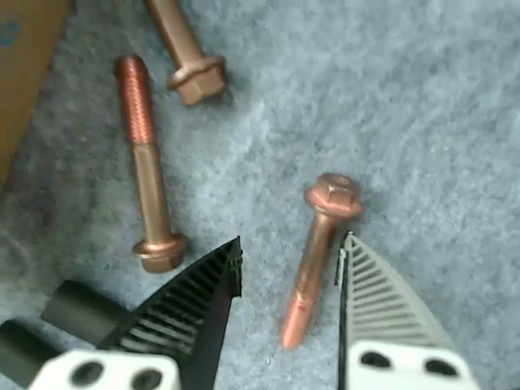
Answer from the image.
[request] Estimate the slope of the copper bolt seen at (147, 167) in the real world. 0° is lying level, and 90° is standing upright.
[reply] 4°
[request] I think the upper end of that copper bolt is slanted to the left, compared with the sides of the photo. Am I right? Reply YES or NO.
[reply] YES
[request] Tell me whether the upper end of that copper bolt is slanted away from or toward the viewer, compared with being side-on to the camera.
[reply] Toward the viewer
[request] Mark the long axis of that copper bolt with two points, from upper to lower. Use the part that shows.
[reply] (128, 56) and (164, 271)
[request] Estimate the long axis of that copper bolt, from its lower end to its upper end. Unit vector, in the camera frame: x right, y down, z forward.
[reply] [-0.09, -0.97, -0.24]
